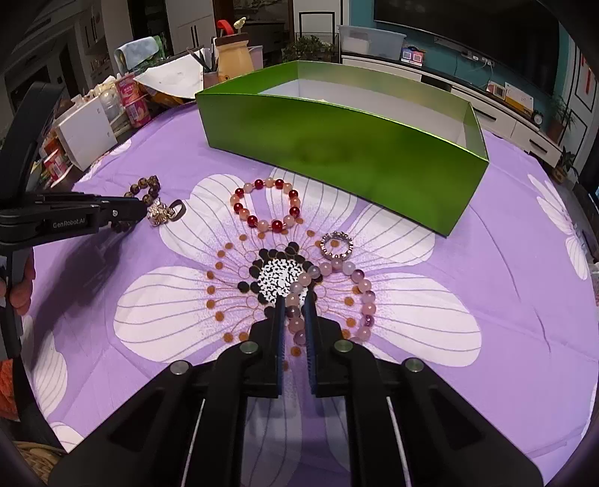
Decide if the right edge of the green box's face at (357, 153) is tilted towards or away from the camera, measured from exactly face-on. towards
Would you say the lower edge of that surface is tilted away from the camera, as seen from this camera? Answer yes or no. yes
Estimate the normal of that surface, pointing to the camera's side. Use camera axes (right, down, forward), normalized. x=-0.54, y=0.69, z=-0.48
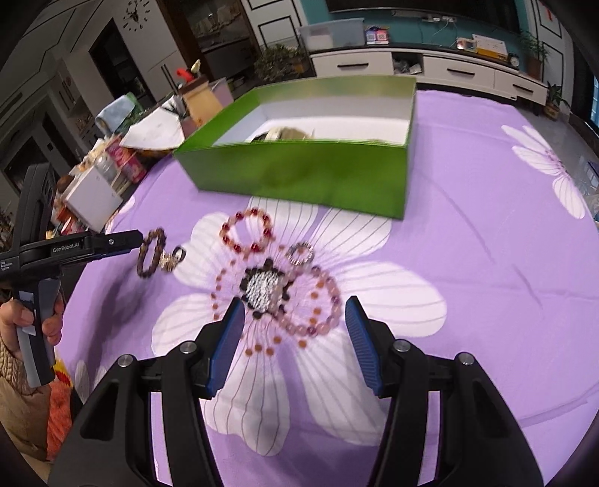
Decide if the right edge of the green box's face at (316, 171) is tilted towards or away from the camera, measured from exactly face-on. towards
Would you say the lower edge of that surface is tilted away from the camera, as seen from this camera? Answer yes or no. yes
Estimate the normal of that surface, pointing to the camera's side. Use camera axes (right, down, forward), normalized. x=-0.42, y=0.79, z=-0.44
